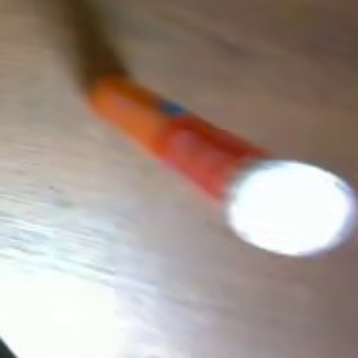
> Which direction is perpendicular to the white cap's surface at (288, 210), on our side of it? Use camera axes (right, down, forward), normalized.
x=0.44, y=0.39, z=-0.81
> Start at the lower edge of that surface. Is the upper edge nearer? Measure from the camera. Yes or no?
Yes.
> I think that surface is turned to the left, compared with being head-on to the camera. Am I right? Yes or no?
No.
